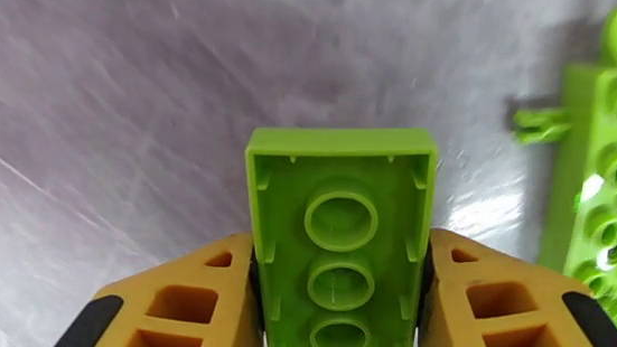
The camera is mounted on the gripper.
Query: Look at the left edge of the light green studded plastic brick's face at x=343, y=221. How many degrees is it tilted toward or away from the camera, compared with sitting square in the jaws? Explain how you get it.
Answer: Normal (right, down, forward): [-0.07, 0.32, -0.95]
Line between the fingertips: [1.00, 0.01, -0.06]
Result: 0 degrees
